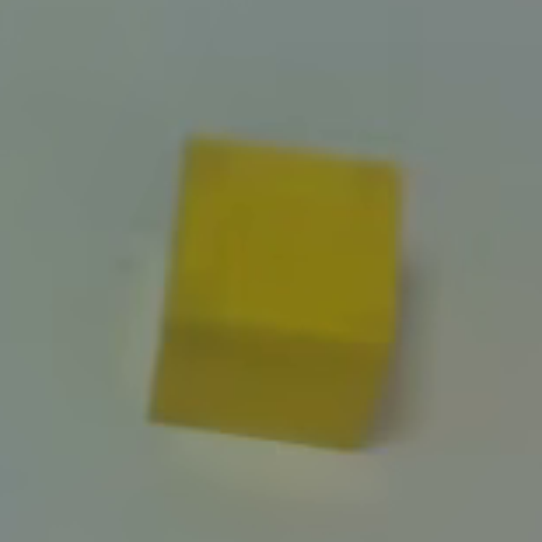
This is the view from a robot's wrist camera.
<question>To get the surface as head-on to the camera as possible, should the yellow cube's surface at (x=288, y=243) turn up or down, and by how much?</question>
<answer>turn it 35 degrees down</answer>
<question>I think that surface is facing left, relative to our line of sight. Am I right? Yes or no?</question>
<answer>no</answer>
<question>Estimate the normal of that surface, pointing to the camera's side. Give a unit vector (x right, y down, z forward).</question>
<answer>[0.17, -0.55, -0.82]</answer>
